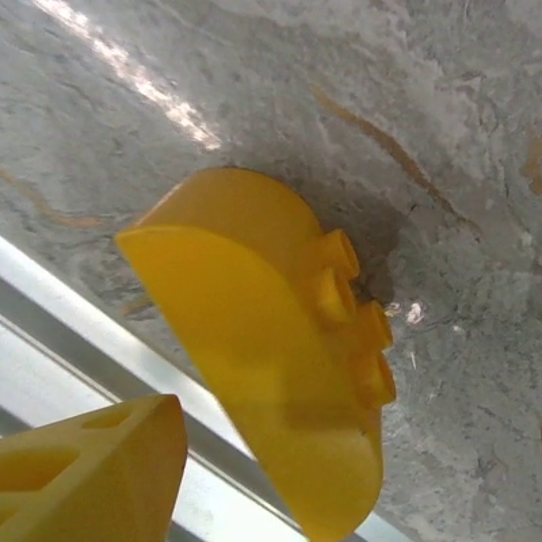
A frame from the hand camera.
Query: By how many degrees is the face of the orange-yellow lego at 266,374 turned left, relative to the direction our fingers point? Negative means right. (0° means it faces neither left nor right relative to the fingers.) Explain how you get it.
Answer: Normal (right, down, forward): (-0.22, 0.47, -0.85)
Fingers: (0.14, -0.51, 0.85)
Result: 4
